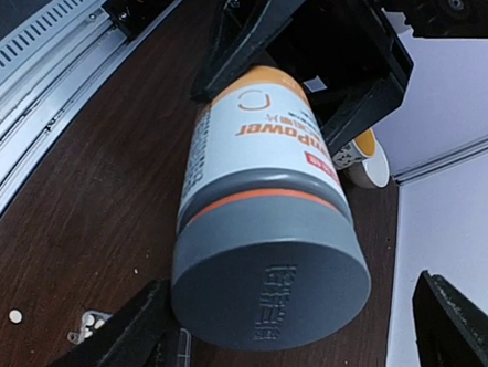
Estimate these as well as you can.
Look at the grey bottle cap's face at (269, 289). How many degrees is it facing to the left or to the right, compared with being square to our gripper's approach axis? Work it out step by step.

Normal (right, down, forward): x=0.02, y=0.60, z=-0.80
Fingers: x=0.11, y=-0.59, z=0.80
Result: 8° right.

